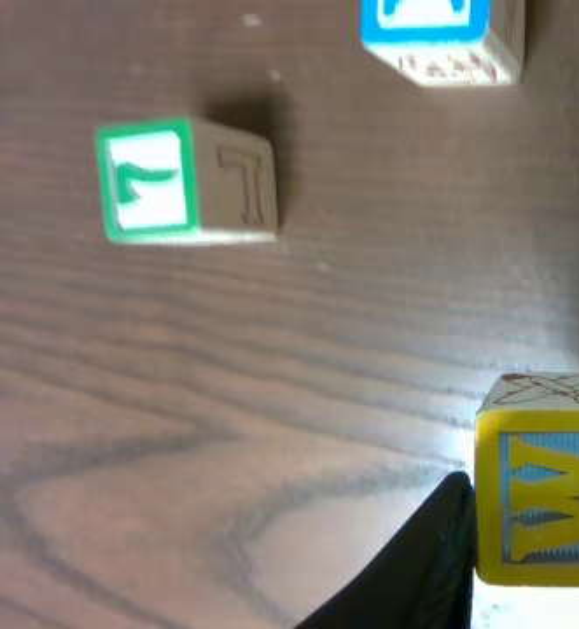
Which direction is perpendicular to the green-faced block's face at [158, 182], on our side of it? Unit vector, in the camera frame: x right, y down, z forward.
x=-0.58, y=0.10, z=-0.81
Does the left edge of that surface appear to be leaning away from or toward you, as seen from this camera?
Away.
